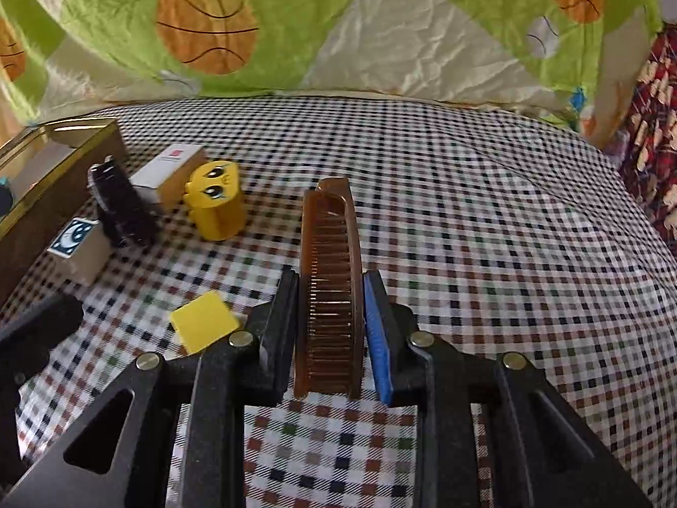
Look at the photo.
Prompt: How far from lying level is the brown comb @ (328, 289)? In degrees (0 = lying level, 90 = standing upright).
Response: 15°

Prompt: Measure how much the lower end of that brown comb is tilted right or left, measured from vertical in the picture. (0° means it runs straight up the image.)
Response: 0°

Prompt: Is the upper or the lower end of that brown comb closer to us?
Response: lower

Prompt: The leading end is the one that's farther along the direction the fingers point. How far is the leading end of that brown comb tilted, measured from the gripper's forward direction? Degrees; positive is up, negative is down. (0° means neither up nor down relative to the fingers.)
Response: 39

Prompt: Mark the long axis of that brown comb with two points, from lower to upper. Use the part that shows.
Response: (329, 399) and (328, 176)

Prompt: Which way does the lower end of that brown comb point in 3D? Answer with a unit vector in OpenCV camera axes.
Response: [0.02, 0.90, -0.45]

